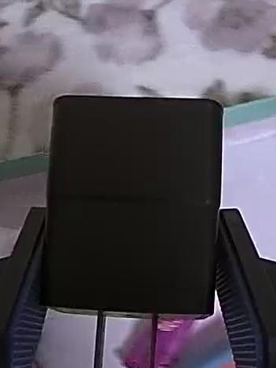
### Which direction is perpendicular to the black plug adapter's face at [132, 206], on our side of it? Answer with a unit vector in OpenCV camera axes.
x=-0.02, y=-0.16, z=-0.99

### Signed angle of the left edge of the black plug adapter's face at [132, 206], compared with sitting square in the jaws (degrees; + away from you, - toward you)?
2

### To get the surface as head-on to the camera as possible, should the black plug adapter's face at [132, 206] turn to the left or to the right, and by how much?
turn it right by 2°

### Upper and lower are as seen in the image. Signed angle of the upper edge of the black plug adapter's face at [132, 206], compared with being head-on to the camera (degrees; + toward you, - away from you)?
-7

